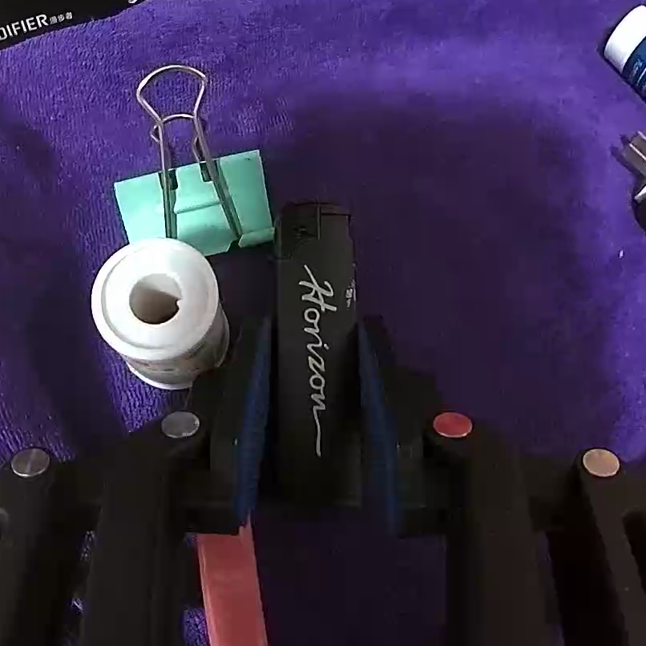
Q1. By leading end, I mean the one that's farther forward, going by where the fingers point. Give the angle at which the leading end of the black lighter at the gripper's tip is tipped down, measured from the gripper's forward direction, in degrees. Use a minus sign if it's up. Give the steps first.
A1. Ends: upper (314, 203); lower (315, 504)
Axis, lower to upper (right, down, forward): (-0.01, -0.97, 0.25)
Fingers: (-0.03, -0.49, 0.87)
Result: -46

